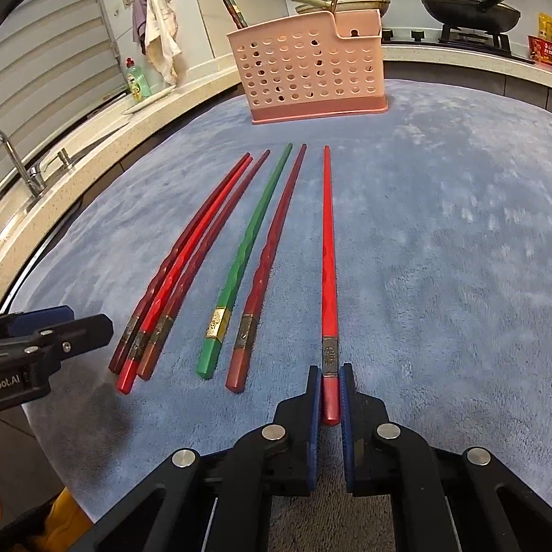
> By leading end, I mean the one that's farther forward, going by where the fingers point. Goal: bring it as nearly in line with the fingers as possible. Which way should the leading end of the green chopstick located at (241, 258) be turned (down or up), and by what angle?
Turn it 41° down.
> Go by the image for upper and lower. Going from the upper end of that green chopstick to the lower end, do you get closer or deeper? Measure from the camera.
Closer.
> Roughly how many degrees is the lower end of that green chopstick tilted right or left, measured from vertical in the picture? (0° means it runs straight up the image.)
21° left.
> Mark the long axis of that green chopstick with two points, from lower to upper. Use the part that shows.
(203, 378) and (291, 143)
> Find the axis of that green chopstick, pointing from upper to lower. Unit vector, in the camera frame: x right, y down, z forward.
x=-0.20, y=0.77, z=-0.61
